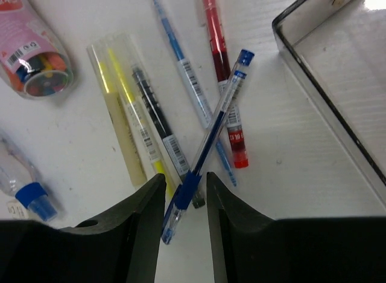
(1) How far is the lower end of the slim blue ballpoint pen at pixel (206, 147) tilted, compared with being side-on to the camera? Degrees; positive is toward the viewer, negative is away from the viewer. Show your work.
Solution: Ends: lower (162, 242); upper (250, 51)
Axis, upper to lower (right, down, forward): x=-0.38, y=0.88, z=0.27
Result: -19
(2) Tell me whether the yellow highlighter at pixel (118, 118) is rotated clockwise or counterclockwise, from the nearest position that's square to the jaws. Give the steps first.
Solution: Ends: upper (92, 42); lower (141, 185)
Axis, lower to upper (right, down, forward): x=-0.31, y=-0.95, z=-0.06
Fingers: x=0.00, y=-0.75, z=0.66
Result: CCW
